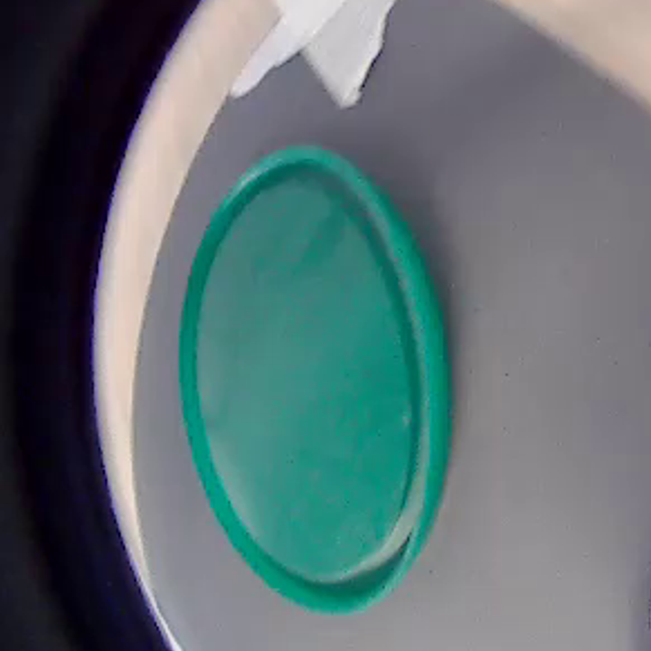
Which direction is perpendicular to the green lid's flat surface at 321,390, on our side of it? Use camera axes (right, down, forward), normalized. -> (-0.63, -0.03, -0.78)
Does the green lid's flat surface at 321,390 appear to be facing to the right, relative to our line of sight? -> no
